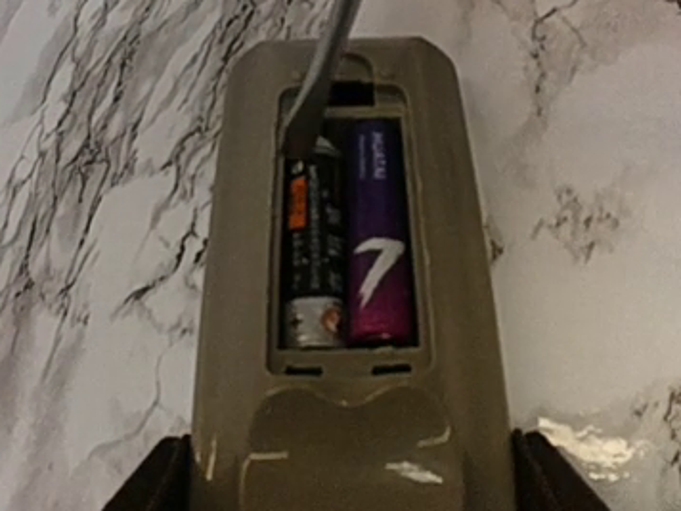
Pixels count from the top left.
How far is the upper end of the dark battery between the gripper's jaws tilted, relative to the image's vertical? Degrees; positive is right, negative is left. 0
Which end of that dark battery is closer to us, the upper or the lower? lower
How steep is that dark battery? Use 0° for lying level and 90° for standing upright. 3 deg
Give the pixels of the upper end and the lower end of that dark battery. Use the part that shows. <312, 138> and <314, 347>
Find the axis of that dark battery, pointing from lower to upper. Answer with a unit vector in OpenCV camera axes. (-0.03, -0.88, 0.48)
